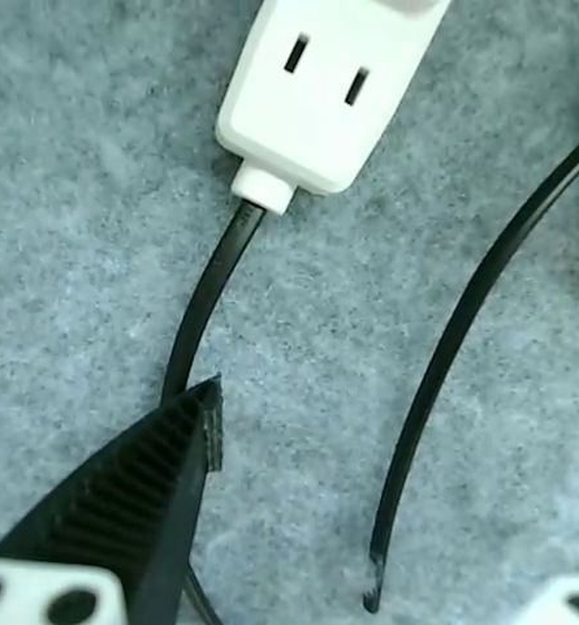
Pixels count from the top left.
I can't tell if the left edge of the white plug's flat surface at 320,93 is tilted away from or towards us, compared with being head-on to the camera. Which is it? towards
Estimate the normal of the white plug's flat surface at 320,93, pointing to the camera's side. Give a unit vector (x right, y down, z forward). [0.13, 0.28, -0.95]
